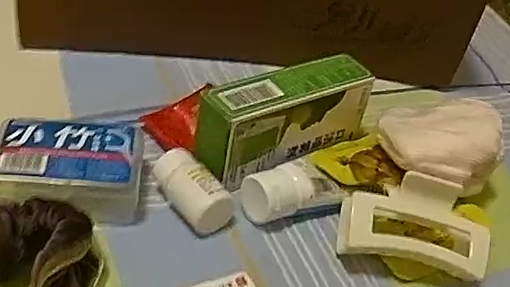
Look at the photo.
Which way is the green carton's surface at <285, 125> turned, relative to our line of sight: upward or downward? downward
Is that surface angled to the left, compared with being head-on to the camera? no
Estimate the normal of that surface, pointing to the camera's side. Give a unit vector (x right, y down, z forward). x=0.60, y=0.56, z=-0.57
